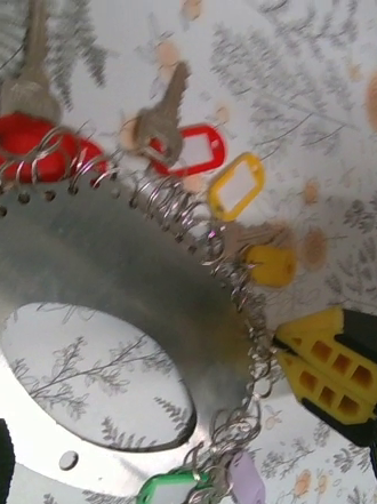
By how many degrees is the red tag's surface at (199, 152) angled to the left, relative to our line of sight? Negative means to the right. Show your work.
Normal (right, down, forward): x=0.64, y=0.03, z=-0.77
Result: -41
